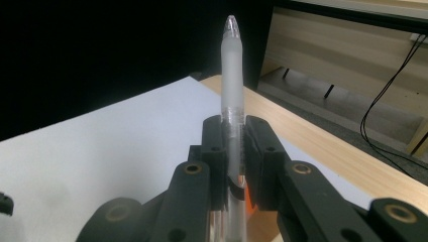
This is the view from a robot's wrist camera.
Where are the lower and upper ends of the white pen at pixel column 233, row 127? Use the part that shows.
column 237, row 241 and column 230, row 15
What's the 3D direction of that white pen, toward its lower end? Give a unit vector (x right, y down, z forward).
[0.01, 0.98, -0.22]
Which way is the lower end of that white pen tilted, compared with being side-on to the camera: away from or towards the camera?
Towards.
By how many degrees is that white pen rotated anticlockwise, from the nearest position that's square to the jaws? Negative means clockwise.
1
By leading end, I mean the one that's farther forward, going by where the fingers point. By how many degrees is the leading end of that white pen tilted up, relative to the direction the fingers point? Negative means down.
59
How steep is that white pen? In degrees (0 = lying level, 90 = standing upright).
39 deg.
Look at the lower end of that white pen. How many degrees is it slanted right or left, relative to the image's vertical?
2 deg right.
